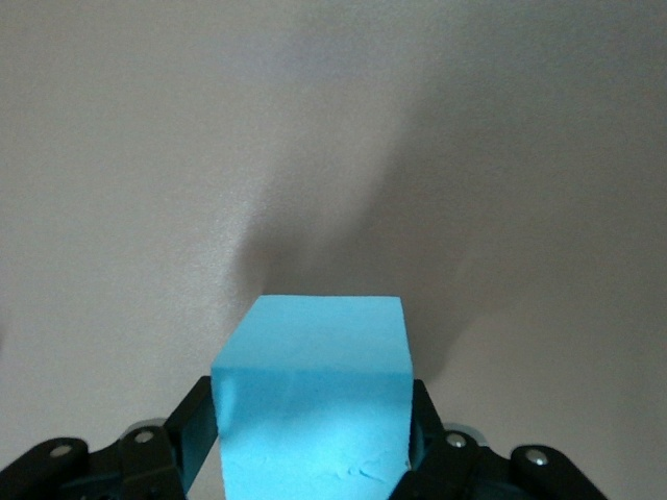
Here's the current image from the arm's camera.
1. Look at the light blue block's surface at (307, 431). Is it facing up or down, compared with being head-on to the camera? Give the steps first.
Normal (right, down, forward): [-0.06, 0.23, -0.97]
Result: Down
